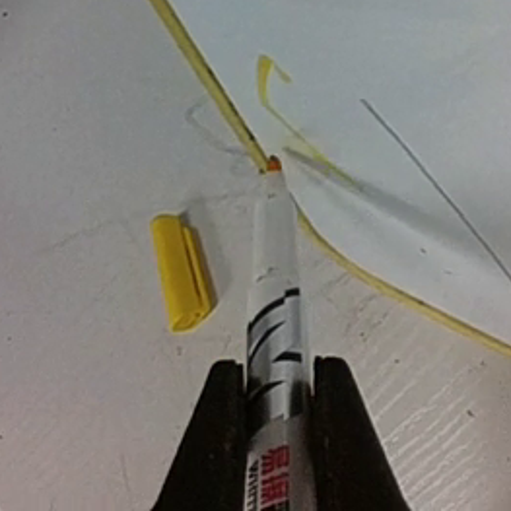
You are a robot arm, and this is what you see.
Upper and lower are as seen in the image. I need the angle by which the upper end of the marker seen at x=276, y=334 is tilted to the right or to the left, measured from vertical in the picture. Left by 1°
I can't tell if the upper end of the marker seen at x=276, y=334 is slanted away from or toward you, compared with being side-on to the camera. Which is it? Away
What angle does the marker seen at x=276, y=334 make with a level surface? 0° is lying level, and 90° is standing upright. 24°
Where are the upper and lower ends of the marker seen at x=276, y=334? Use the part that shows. x=275, y=158 and x=278, y=510
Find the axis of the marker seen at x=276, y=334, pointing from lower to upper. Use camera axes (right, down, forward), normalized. (0.02, -0.69, 0.72)
